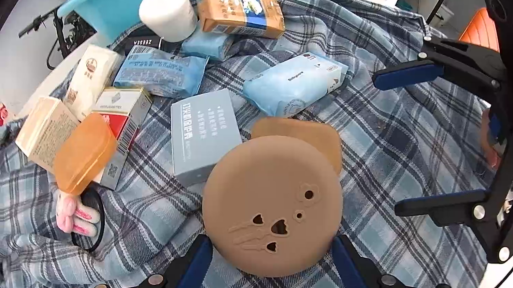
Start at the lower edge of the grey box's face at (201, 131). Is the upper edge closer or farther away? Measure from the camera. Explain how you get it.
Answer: Normal (right, down, forward): x=-0.05, y=-0.48, z=-0.87
Result: Farther away.
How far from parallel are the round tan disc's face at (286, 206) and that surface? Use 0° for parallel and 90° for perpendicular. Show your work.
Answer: Normal (right, down, forward): x=-0.03, y=-0.15, z=-0.99
Other normal: x=-0.05, y=-0.48, z=-0.87
Result: 21°.
